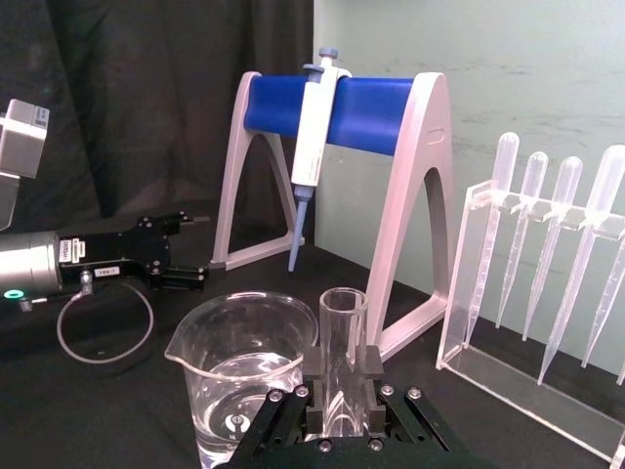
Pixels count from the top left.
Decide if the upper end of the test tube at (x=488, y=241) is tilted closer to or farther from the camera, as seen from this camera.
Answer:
Closer
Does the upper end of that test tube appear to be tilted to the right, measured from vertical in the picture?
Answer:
Yes
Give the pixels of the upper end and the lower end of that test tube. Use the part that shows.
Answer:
(x=511, y=132) and (x=466, y=346)
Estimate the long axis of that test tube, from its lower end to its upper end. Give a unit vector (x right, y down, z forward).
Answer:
(0.01, -0.92, -0.40)
